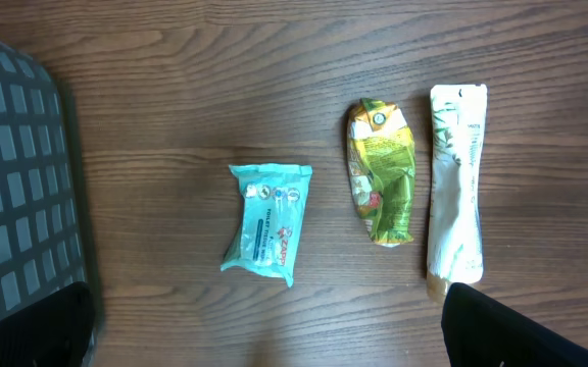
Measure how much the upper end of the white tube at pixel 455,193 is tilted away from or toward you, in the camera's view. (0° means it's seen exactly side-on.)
11 degrees toward
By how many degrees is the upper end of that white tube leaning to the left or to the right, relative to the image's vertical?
1 degree right
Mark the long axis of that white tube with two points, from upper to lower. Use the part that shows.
457,83 and 453,303
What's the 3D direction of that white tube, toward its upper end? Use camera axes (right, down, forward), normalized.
x=-0.05, y=-0.99, z=-0.15
